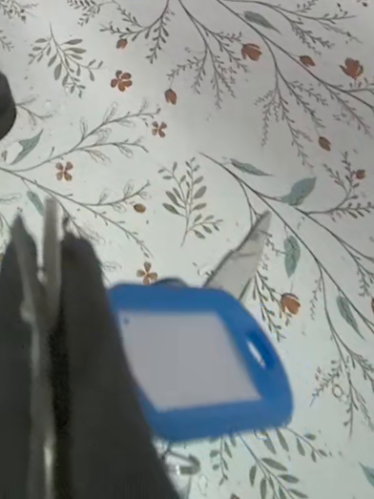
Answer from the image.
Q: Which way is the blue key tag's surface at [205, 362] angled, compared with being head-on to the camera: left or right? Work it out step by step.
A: Normal (right, down, forward): (0.50, -0.57, -0.66)
Result: right
